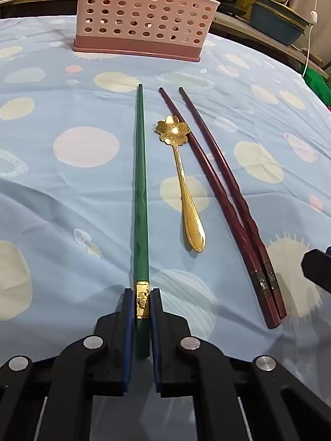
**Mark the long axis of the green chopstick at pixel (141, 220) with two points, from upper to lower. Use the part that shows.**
(139, 83) and (143, 358)

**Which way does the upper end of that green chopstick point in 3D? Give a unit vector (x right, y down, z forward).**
[-0.06, -0.86, 0.51]

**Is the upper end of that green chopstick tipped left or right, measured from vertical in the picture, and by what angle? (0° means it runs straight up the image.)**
1° left

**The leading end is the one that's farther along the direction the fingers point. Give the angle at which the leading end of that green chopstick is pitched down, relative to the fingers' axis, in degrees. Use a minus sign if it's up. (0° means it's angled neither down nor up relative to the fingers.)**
-46

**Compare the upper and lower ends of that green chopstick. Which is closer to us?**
The lower end

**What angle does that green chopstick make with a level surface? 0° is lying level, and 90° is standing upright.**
1°

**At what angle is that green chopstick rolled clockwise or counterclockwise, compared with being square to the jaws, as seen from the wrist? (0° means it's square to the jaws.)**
1° counterclockwise

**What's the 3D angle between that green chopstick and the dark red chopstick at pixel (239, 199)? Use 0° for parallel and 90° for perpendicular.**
11°

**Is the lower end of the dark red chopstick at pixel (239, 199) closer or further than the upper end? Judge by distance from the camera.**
Closer

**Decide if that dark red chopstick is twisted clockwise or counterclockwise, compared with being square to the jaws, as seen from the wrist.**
Counterclockwise

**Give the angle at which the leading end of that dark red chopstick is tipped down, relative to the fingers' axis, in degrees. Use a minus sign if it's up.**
-49

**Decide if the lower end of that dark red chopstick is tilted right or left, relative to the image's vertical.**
Right

